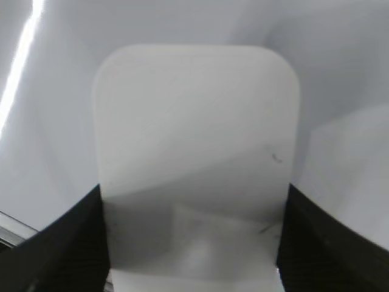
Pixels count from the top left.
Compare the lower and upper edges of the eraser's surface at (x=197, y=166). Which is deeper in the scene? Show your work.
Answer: Normal (right, down, forward): (-0.02, 0.34, -0.94)
Result: Lower
